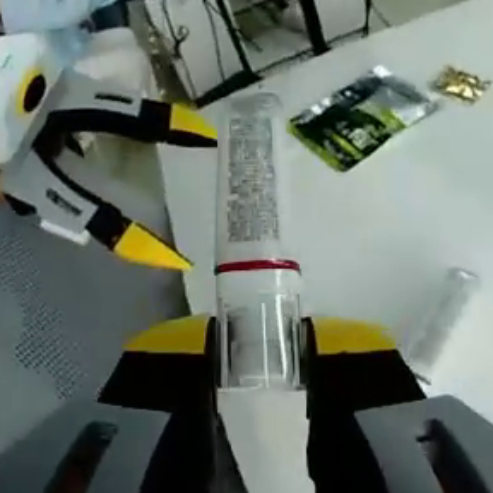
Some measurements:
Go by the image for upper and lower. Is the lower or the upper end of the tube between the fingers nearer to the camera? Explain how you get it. Ends: upper x=247, y=93; lower x=263, y=389
Axis, lower to upper (right, down, forward): x=-0.04, y=-0.93, z=0.36
Result: The lower end.
